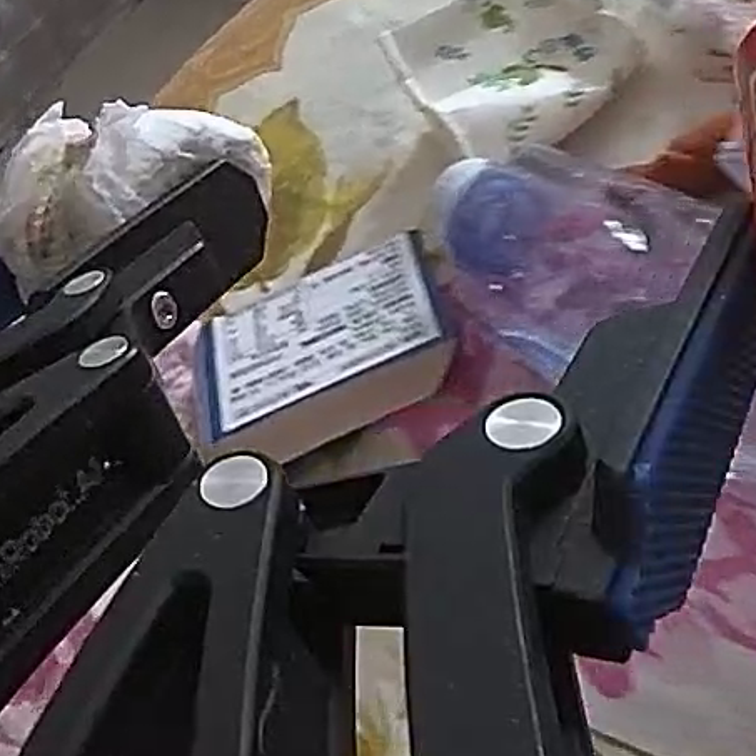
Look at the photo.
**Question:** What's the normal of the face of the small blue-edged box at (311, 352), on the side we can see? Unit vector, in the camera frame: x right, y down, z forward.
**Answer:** x=-0.44, y=-0.61, z=-0.66

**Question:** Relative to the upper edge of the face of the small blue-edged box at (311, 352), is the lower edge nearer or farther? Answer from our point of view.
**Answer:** nearer

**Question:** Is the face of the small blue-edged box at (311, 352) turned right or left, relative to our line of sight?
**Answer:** left

